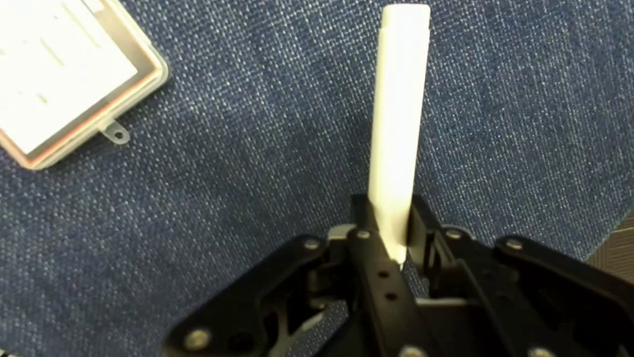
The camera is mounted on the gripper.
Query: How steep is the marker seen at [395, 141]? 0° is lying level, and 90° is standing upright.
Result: 3 deg
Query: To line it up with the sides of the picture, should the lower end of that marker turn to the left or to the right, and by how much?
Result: turn it 4 deg right
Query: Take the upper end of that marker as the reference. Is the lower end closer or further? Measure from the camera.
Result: further
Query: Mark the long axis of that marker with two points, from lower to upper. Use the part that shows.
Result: [386, 267] and [404, 3]
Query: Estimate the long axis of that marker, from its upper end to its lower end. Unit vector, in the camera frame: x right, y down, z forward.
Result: (0.00, 0.95, 0.30)
